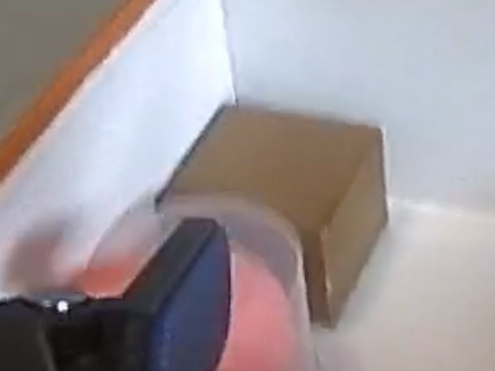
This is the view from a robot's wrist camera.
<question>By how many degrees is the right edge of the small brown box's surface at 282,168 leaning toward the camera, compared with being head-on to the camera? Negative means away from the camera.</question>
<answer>8</answer>
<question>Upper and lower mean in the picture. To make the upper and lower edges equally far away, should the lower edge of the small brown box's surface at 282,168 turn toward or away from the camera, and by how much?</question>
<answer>turn it away from the camera by 50 deg</answer>
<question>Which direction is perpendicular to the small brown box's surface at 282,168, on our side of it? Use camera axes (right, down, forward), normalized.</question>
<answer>(-0.10, -0.75, -0.65)</answer>
